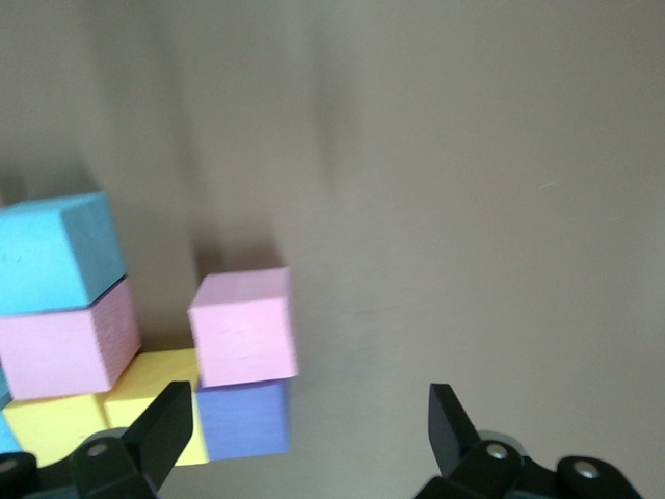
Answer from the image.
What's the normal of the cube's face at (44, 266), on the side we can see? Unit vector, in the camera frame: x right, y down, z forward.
(0.11, 0.28, -0.95)
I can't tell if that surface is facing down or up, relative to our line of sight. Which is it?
down
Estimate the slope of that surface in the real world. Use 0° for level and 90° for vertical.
2 degrees
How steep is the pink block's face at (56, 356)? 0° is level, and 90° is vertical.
4 degrees
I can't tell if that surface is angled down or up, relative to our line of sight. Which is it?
down
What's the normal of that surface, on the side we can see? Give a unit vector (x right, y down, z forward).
(0.12, 0.25, -0.96)
